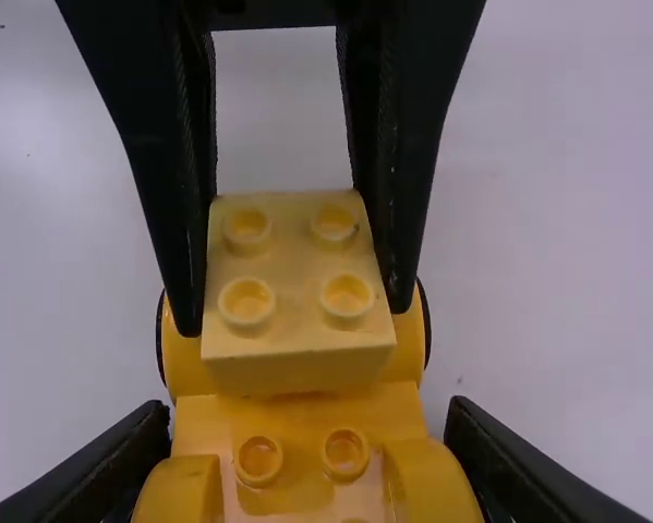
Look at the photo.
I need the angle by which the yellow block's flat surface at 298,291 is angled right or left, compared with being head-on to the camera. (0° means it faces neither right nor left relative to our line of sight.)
left by 3°
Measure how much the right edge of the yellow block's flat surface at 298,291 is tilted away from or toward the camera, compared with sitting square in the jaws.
toward by 1°
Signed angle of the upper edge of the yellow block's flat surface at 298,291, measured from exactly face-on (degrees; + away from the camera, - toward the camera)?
29
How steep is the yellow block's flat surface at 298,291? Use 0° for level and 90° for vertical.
6°
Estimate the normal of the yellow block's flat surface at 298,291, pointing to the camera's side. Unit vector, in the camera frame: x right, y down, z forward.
(0.01, -0.55, -0.84)
